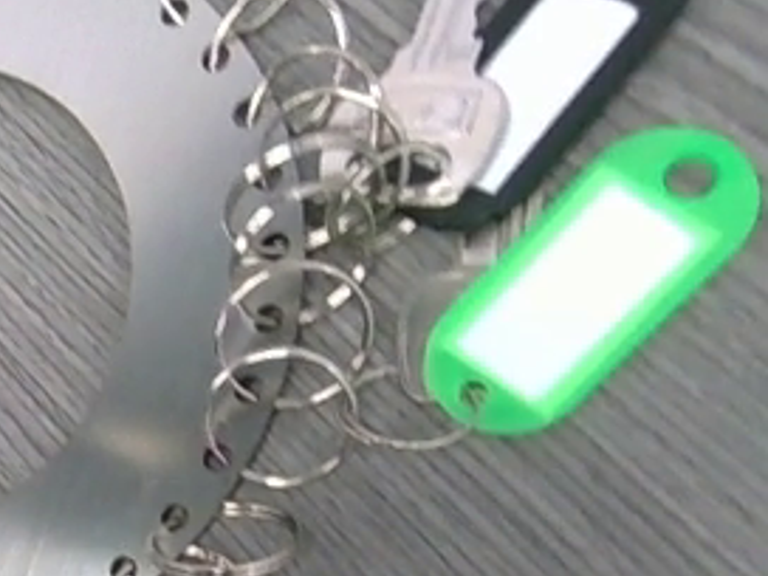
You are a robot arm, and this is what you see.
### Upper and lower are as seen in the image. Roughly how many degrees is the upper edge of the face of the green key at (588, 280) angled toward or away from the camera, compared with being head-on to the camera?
21 deg away.

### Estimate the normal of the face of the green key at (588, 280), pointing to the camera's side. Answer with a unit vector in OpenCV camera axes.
[-0.02, -0.36, -0.93]

